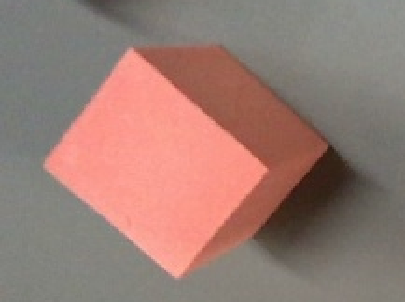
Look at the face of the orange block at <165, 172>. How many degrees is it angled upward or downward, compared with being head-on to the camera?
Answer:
down by 12 degrees
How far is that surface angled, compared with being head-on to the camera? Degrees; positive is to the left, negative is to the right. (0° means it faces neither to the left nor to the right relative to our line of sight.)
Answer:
32
